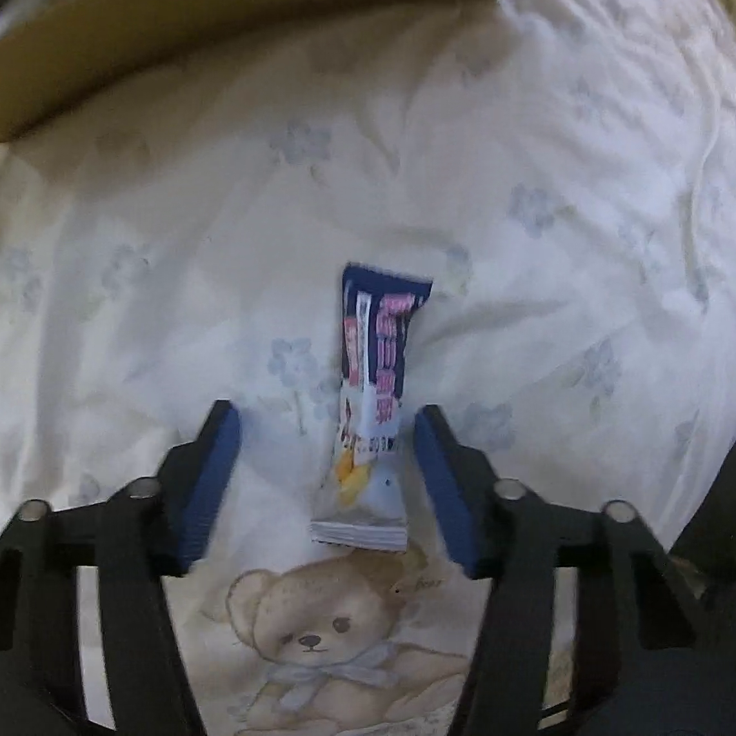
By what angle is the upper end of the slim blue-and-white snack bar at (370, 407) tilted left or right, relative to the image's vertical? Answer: 5 degrees right
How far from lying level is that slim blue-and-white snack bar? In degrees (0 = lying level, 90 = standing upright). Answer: 2 degrees
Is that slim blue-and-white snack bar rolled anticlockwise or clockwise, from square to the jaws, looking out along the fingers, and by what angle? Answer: 5 degrees clockwise
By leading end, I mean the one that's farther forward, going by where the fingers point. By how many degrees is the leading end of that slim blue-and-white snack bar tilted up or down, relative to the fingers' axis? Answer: 66 degrees up
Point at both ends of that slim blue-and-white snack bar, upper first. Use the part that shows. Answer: (380, 264) and (354, 549)
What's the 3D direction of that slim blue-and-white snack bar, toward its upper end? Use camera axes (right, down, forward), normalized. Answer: (0.08, -1.00, 0.02)
